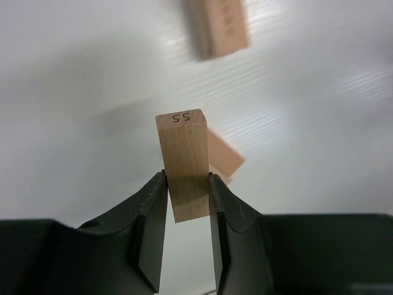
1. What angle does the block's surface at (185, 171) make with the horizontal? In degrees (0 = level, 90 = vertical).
11°
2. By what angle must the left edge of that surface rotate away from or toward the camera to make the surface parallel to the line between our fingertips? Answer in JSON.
{"turn": "away", "degrees": 8}
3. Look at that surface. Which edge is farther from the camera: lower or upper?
Lower
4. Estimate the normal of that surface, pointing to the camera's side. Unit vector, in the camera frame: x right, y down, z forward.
(0.13, 0.54, -0.83)
